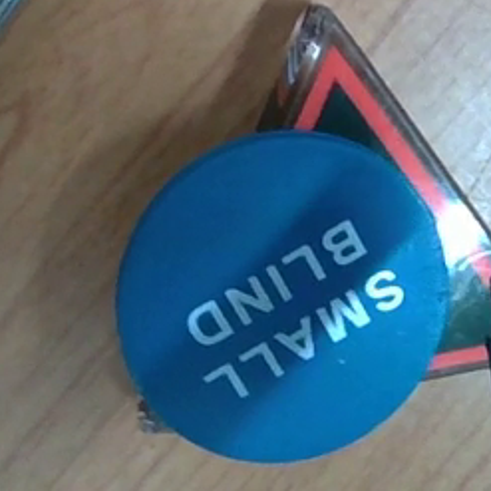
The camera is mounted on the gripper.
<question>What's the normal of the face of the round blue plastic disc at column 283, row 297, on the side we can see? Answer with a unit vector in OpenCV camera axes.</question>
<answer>x=0.13, y=0.37, z=-0.92</answer>
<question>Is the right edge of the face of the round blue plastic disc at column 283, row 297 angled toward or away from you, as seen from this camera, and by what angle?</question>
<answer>Away from me by 11 deg</answer>
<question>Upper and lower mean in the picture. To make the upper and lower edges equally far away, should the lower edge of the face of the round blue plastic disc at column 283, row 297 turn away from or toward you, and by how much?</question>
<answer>Turn it toward me by 26 deg</answer>
